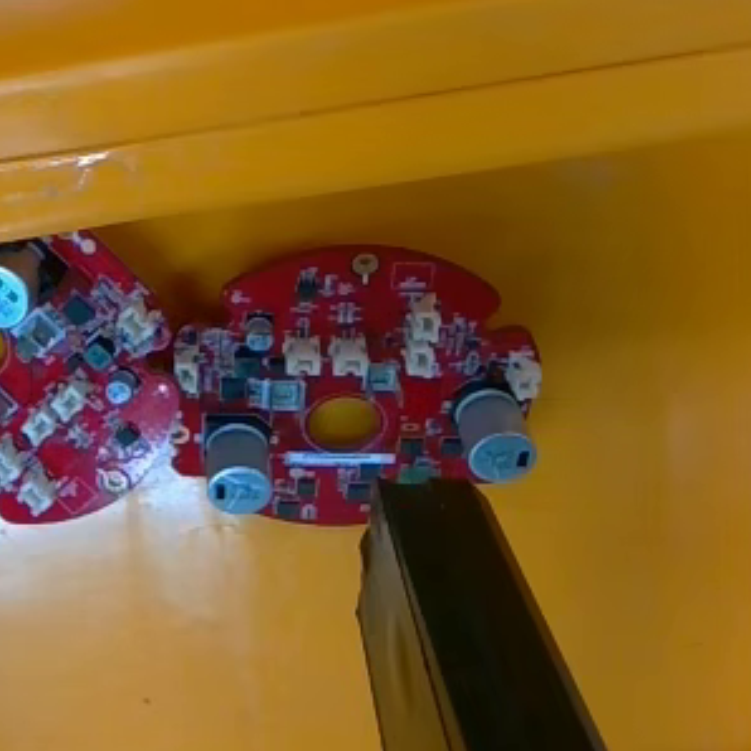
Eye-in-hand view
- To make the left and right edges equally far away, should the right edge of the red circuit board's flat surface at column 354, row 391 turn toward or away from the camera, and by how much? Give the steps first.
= Normal (right, down, forward): [0.21, 0.65, -0.73]
Result: Turn it 14 degrees toward the camera
